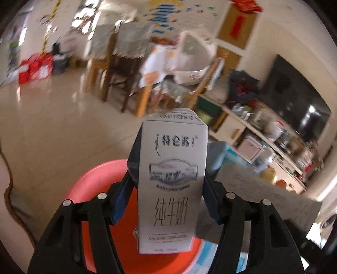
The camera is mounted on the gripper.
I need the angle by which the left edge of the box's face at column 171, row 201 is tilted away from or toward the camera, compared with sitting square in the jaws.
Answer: Toward the camera by 7 degrees.
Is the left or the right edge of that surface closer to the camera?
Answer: The left edge.
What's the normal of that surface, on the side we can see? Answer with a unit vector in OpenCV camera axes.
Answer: (0.15, -0.06, -0.99)
